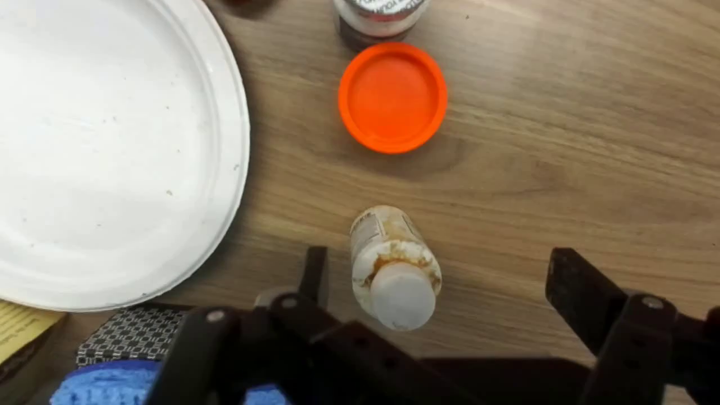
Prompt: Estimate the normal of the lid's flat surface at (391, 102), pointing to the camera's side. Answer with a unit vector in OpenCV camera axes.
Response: [0.02, 0.21, -0.98]

